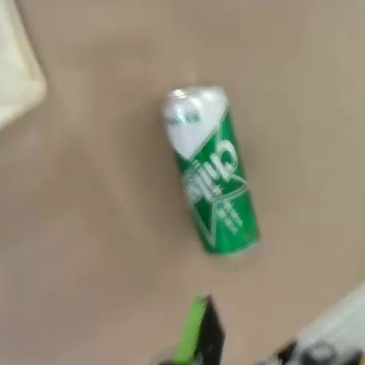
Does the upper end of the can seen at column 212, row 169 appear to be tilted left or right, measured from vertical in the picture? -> left
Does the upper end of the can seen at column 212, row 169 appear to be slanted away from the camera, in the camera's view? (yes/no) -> no
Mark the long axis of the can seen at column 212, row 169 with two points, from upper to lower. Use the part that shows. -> column 191, row 85 and column 236, row 252
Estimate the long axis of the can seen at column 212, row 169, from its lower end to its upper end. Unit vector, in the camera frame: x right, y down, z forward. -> [-0.28, -0.91, -0.30]
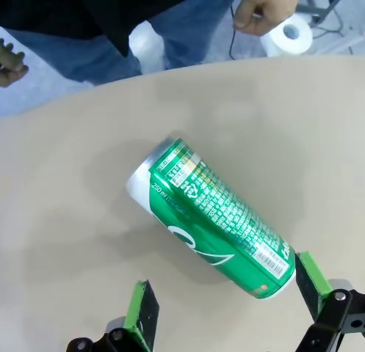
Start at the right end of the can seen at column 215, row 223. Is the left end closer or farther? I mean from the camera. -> closer
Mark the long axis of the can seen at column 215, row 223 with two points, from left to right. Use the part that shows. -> column 144, row 159 and column 286, row 285
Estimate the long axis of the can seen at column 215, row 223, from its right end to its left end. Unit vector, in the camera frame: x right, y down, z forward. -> [-0.73, -0.67, -0.14]
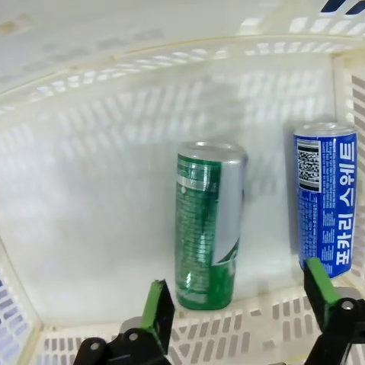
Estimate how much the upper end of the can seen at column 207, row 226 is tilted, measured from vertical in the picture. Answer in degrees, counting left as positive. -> -4
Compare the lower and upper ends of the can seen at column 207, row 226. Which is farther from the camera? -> lower
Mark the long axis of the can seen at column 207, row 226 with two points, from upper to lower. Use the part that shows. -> column 213, row 142 and column 201, row 310
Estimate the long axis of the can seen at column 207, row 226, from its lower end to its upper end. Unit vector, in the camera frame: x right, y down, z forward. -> [0.04, -0.95, -0.32]
